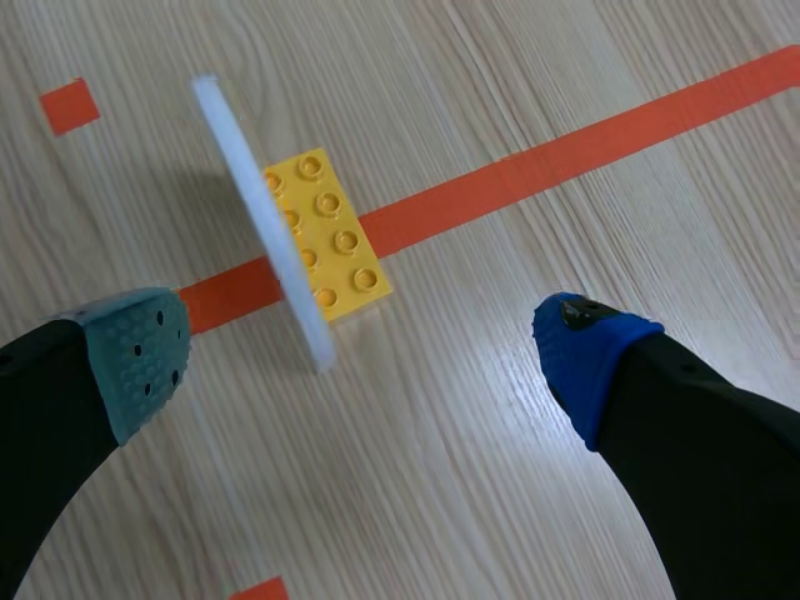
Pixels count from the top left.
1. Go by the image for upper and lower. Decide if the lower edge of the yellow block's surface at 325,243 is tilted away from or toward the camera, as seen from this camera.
toward
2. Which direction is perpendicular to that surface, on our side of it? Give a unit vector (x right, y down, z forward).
(0.14, -0.18, -0.97)
